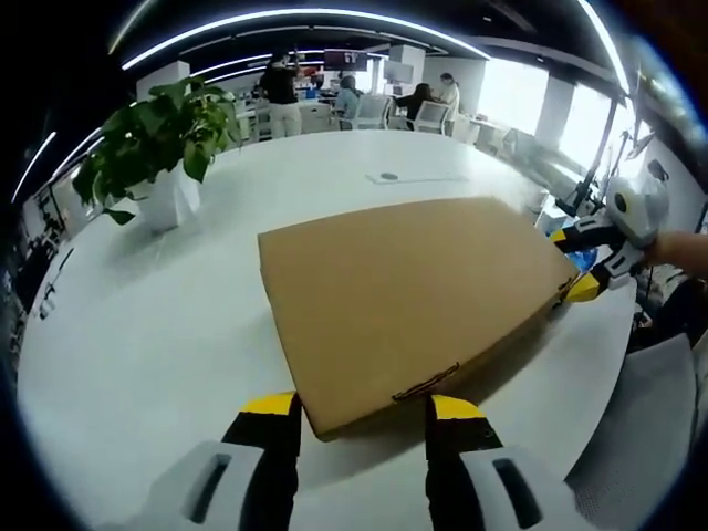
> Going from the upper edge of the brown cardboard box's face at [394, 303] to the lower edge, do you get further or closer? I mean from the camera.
closer
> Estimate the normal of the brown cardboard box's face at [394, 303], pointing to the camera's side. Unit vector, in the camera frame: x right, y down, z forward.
(0.03, -0.70, -0.71)
